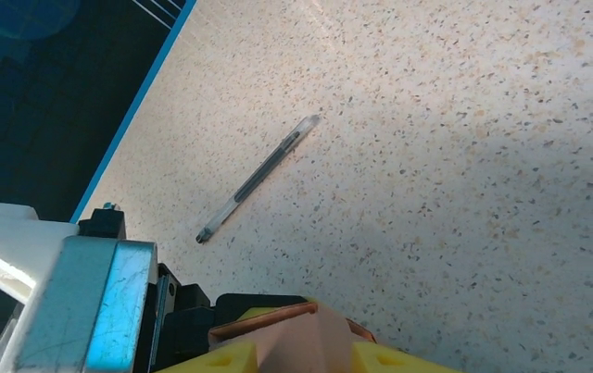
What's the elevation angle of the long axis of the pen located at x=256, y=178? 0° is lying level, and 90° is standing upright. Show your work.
Ends: upper x=316, y=113; lower x=197, y=242
Axis, lower to upper (right, down, forward): (0.68, -0.69, -0.25)
Up: (-0.64, -0.39, -0.66)
Result: 0°
